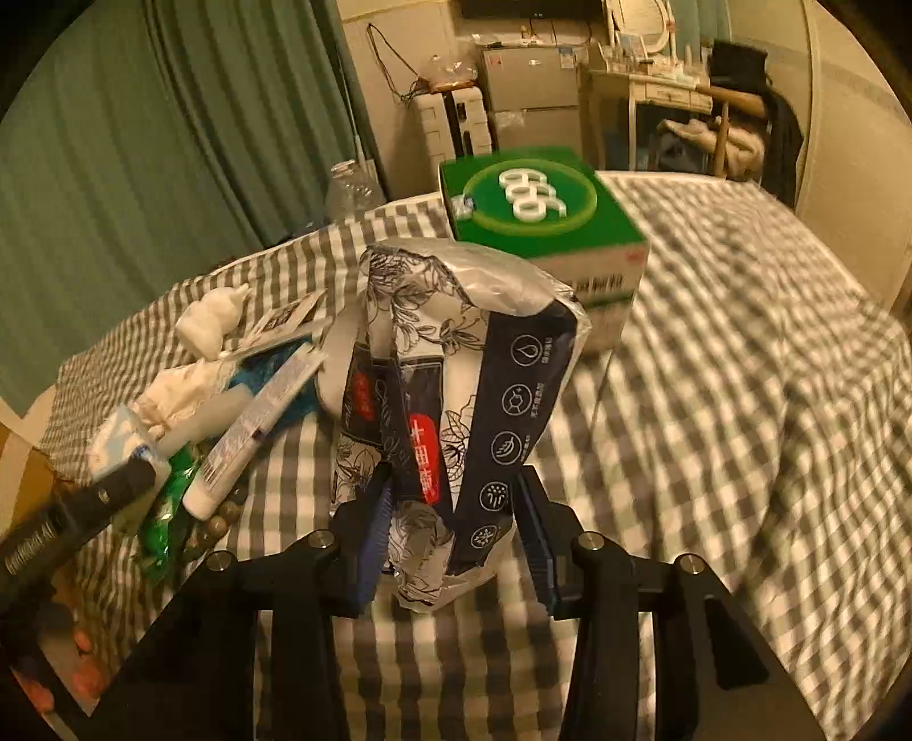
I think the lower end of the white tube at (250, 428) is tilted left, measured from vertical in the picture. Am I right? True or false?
True
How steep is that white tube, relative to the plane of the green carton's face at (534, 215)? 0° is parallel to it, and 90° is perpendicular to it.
5 degrees
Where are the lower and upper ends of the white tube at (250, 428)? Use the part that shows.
(191, 515) and (316, 345)
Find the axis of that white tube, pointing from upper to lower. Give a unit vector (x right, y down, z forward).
x=-0.53, y=0.75, z=-0.40
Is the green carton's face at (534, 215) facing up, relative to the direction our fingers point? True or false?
True
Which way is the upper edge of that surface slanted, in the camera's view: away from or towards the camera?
Away
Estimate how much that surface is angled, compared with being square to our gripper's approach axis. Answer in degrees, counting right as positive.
-13
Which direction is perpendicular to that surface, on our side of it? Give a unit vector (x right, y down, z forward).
x=-0.16, y=-0.46, z=-0.87
